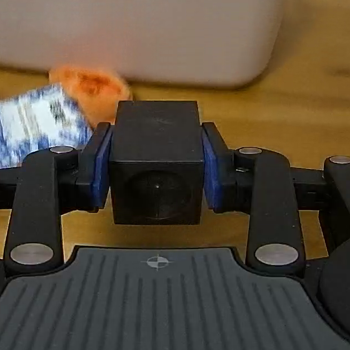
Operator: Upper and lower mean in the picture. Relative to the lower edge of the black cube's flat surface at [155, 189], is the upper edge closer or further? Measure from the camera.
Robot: closer
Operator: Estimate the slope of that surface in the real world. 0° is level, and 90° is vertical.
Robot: 73°
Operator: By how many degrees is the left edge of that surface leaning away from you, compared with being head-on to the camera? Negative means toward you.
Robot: 2
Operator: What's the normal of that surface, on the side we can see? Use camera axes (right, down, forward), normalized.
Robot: x=0.01, y=0.64, z=-0.77
